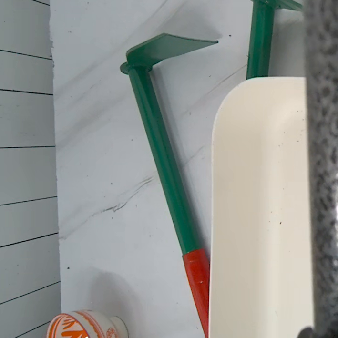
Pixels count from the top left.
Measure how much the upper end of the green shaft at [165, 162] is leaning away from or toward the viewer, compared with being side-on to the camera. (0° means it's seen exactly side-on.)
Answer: 15 deg away
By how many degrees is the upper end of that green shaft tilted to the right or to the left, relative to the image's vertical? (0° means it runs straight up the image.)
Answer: 17 deg left
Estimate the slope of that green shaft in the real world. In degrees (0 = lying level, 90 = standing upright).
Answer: 0 deg
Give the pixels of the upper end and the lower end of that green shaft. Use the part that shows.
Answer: [136, 65] and [192, 251]
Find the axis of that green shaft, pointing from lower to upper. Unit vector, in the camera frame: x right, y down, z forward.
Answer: (-0.26, -0.94, 0.22)
